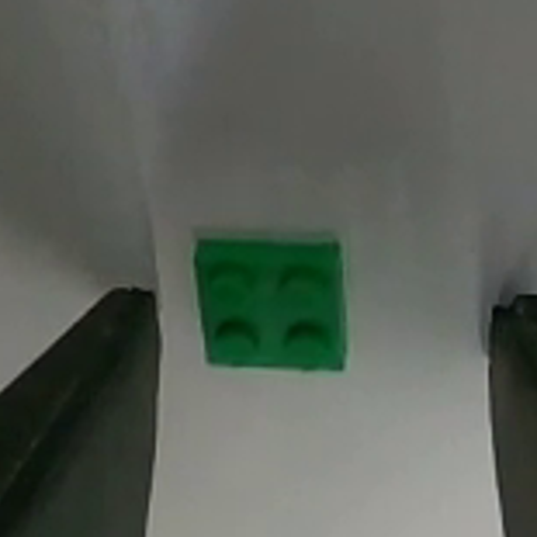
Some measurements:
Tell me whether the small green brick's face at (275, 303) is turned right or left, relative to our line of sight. left
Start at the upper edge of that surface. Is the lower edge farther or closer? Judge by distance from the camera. farther
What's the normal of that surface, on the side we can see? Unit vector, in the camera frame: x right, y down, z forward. [-0.18, 0.59, -0.79]
